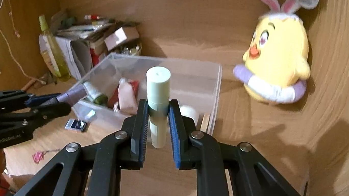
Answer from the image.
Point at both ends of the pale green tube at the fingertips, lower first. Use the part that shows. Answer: 159,148 and 158,66
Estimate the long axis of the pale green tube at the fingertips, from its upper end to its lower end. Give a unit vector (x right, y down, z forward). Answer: [-0.04, 0.80, 0.59]
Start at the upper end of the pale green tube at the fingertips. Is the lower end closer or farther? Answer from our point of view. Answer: Farther
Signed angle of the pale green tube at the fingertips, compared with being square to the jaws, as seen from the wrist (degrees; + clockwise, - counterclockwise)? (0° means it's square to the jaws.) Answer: -1
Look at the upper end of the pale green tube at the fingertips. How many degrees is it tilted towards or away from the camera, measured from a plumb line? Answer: 7 degrees away from the camera
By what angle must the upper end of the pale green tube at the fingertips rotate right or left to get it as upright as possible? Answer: Turn it 8 degrees left
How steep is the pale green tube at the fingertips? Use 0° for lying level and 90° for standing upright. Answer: 80 degrees
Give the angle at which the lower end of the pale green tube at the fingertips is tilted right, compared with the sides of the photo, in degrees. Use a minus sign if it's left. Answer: 0
